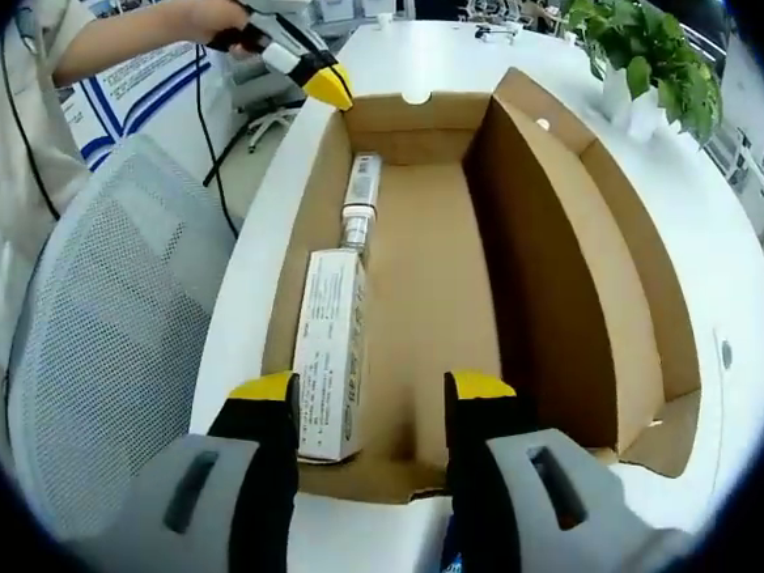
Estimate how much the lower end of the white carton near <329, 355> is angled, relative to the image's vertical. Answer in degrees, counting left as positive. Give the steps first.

Ends: lower <329, 460>; upper <334, 248>
Result: 1

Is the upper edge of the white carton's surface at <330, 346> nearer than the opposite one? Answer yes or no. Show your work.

Normal (right, down, forward): x=-0.07, y=-0.46, z=-0.88
Result: No

